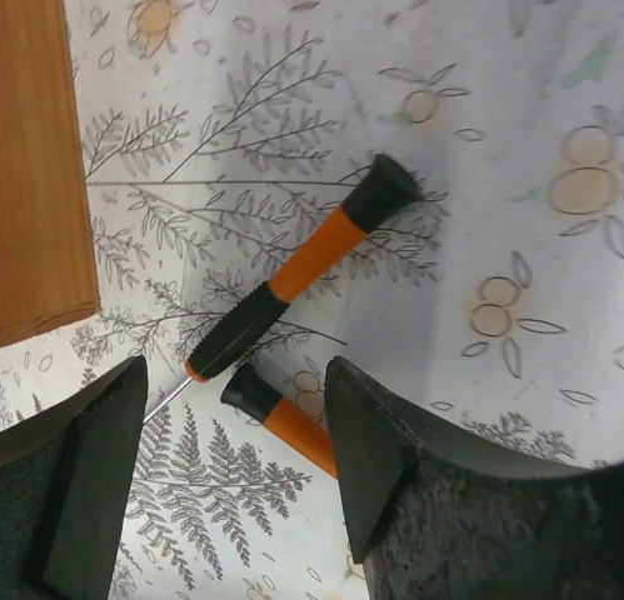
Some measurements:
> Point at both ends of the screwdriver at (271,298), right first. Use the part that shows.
(405,170) and (143,421)
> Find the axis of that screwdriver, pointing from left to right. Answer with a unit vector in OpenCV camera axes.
[0.67, -0.61, -0.42]
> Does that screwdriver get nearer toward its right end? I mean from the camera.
yes
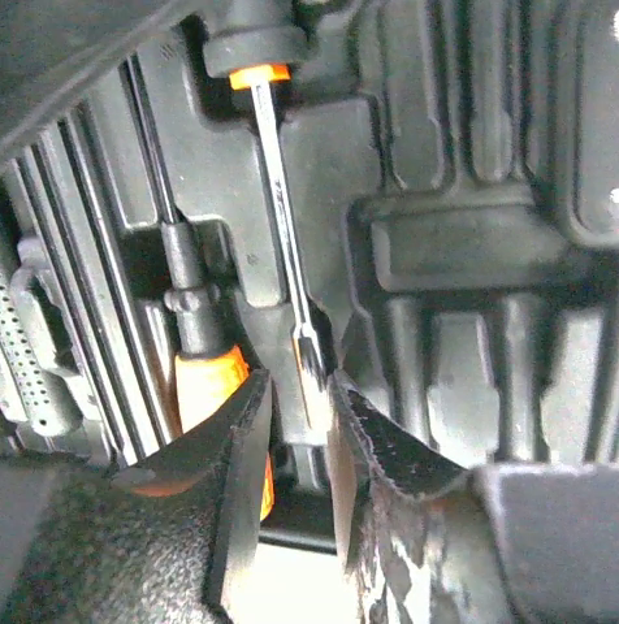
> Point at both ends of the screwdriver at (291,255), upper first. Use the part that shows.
(256,66) and (324,431)
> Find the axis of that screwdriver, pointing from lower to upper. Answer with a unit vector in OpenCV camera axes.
[-0.16, -0.91, -0.38]
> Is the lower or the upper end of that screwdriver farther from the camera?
lower
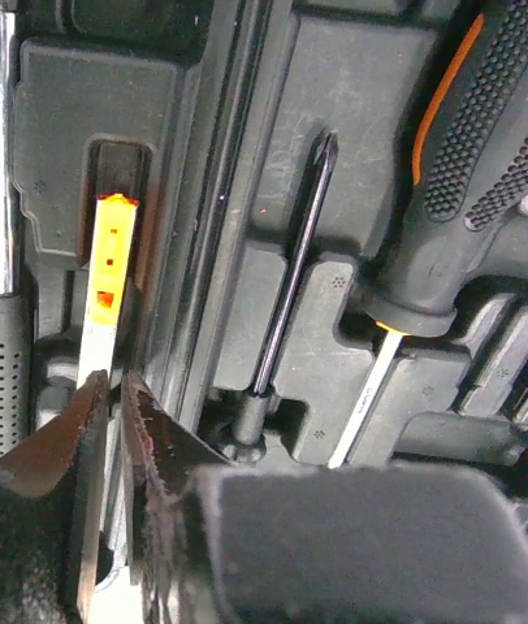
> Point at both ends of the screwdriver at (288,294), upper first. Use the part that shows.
(334,133) and (243,444)
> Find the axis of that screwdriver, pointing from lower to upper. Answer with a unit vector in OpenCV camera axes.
[0.23, -0.88, -0.41]
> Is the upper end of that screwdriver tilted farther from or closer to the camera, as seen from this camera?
closer
